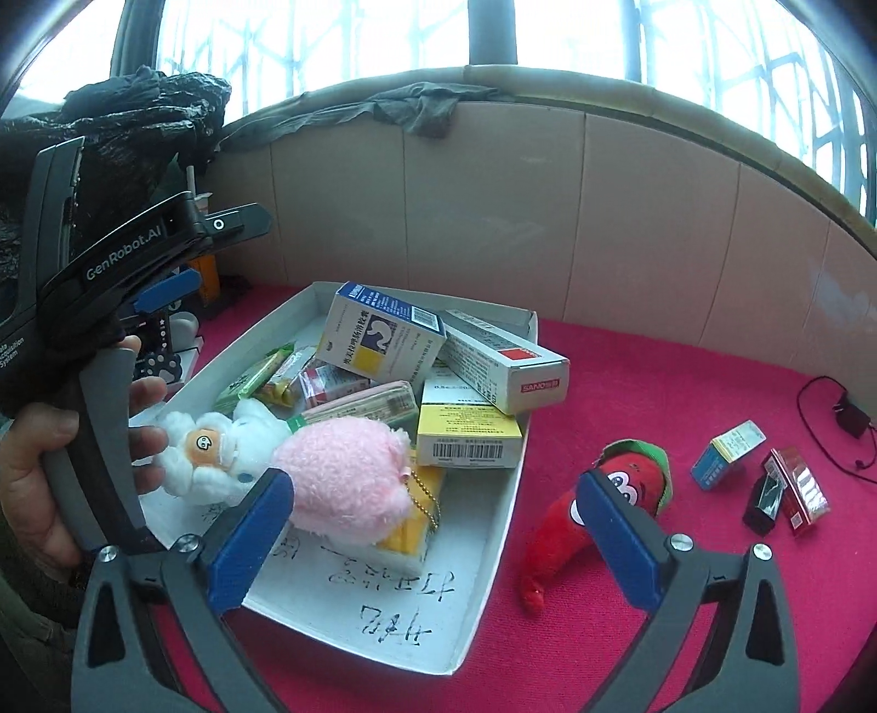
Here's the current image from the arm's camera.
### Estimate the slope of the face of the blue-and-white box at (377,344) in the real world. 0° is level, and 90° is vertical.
77 deg.

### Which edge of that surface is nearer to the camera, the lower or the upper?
Upper.

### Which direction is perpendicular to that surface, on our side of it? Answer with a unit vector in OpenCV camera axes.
[0.05, 0.38, -0.92]

